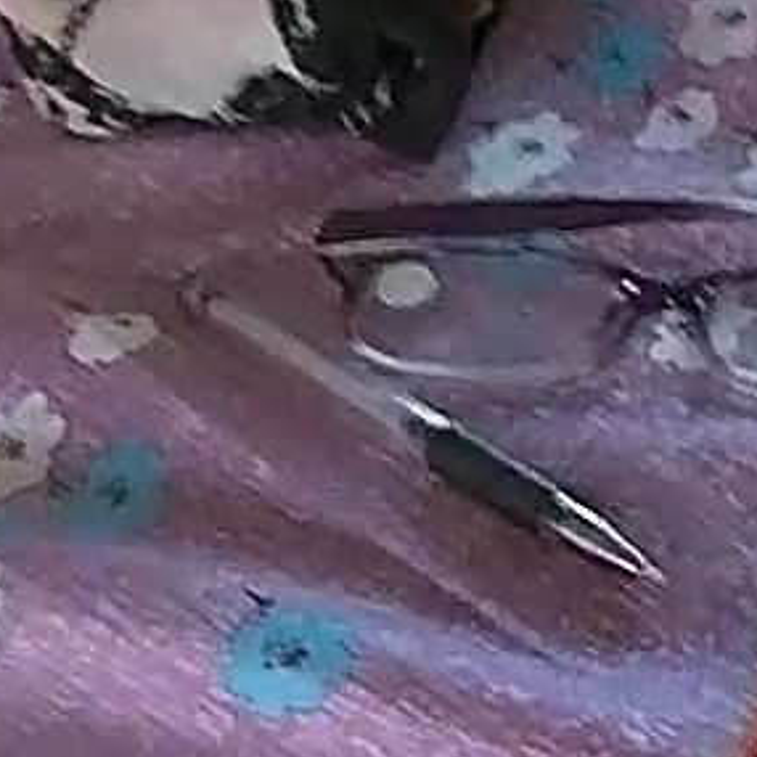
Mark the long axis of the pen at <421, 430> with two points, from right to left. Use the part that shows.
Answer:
<659, 580> and <183, 282>
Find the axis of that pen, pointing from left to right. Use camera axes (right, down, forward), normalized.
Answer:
(0.61, 0.38, -0.69)
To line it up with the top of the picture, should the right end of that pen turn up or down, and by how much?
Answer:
Turn it up by 32°
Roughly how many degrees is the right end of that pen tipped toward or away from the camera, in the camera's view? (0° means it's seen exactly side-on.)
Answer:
Toward the camera by 43°
